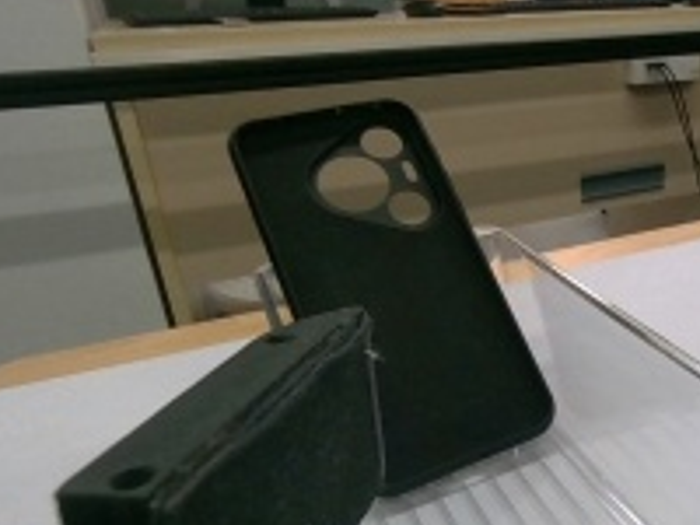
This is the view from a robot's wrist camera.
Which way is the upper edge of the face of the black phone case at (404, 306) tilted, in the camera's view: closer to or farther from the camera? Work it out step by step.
Normal (right, down, forward): (0.04, -0.50, -0.87)
Result: Farther from the camera.
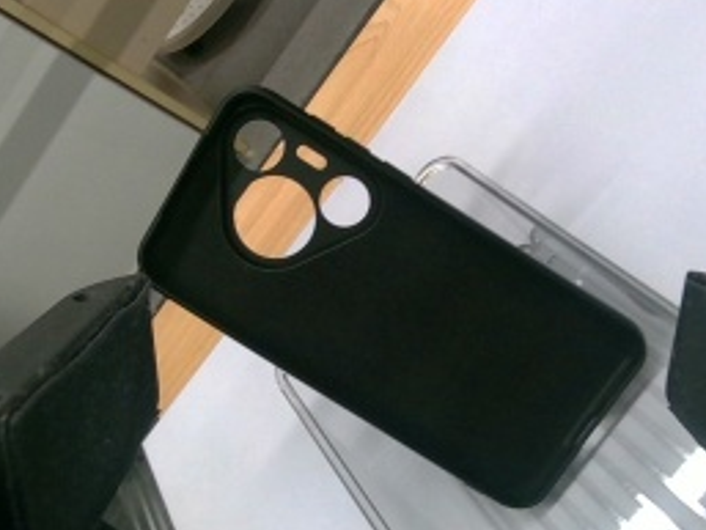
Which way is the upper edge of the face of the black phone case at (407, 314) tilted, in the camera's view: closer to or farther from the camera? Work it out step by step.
Normal (right, down, forward): (-0.06, 0.11, -0.99)
Result: Closer to the camera.
